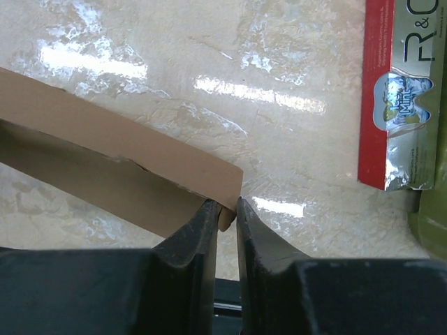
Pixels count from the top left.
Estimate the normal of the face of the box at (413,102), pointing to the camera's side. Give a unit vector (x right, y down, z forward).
(-0.02, 0.13, -0.99)

